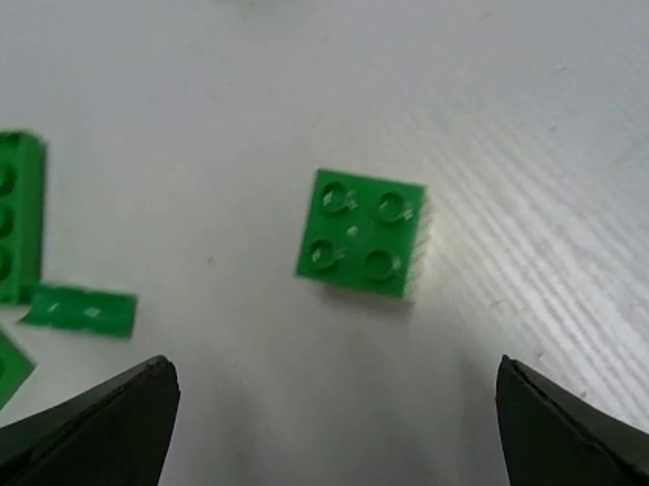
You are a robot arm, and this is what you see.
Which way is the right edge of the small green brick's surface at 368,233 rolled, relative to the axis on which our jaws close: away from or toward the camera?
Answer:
toward
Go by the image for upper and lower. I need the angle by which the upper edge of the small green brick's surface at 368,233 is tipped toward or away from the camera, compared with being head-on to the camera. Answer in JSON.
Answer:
{"direction": "away", "degrees": 8}
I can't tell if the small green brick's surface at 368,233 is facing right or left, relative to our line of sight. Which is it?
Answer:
left
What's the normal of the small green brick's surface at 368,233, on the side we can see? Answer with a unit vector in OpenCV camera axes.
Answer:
x=-0.27, y=-0.11, z=-0.96
